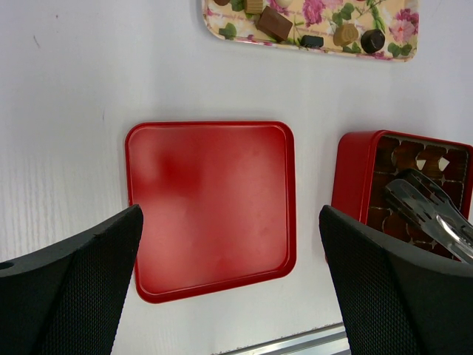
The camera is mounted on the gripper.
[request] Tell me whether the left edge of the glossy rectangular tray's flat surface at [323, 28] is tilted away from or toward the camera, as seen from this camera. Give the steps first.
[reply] Normal (right, down, forward): [0.35, 0.12, -0.93]
Result: toward the camera
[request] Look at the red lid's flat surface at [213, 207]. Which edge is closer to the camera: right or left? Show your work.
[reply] Normal (right, down, forward): [0.35, 0.09, -0.93]
Result: the left edge
